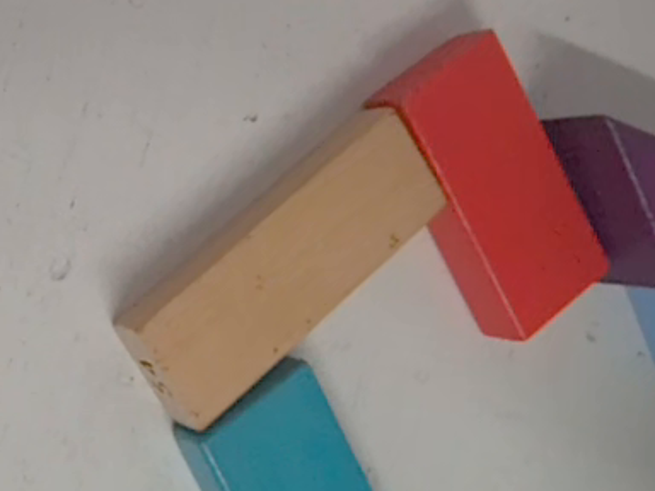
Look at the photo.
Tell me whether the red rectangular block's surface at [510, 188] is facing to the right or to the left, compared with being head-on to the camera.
to the right
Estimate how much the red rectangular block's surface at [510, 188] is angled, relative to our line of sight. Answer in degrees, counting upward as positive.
0
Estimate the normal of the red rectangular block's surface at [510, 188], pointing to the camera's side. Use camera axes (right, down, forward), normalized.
[0.54, 0.05, -0.84]
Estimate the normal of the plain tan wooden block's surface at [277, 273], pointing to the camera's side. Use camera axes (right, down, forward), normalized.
[0.56, 0.07, -0.82]
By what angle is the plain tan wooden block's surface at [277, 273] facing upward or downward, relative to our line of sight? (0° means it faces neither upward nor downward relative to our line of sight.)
downward by 7 deg
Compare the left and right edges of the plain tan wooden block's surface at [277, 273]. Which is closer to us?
the left edge
